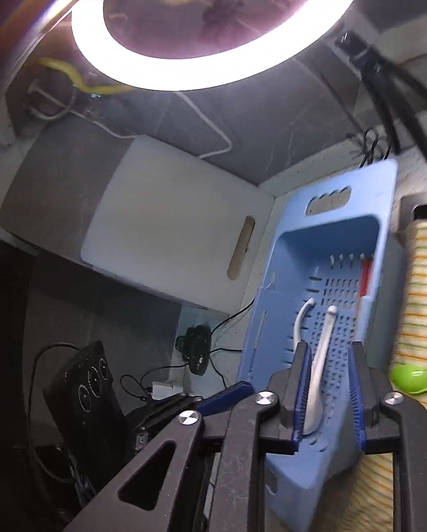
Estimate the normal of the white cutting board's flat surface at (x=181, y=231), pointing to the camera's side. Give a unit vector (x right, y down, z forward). x=0.24, y=-0.06, z=-0.97
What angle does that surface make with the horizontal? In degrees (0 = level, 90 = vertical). 83 degrees.
